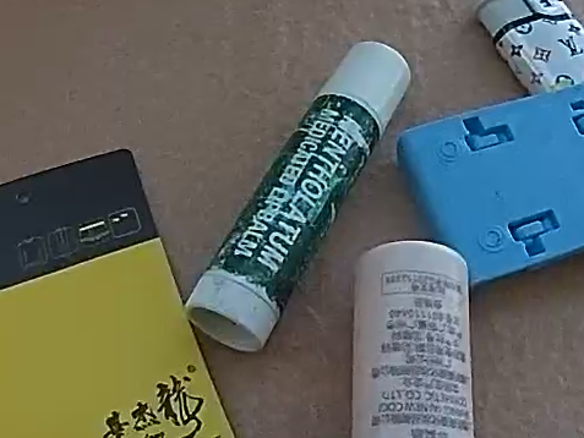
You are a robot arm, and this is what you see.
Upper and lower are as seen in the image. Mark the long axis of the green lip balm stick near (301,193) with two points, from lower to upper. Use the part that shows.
(214,341) and (392,47)
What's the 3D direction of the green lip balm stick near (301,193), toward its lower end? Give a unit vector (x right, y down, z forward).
(-0.45, 0.75, -0.49)
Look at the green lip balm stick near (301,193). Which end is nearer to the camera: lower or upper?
lower
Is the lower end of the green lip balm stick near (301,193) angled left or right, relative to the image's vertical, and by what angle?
31 deg left
